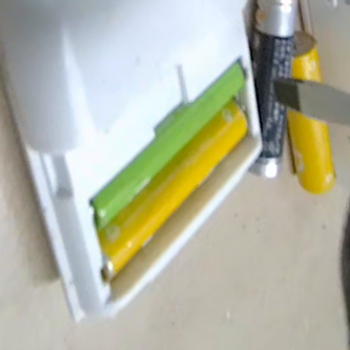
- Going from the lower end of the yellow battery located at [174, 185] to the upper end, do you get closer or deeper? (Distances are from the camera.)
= Deeper
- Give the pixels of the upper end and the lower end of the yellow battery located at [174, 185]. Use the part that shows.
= [243, 110] and [99, 266]
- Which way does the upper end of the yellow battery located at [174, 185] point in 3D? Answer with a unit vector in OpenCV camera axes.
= [0.65, -0.59, 0.47]
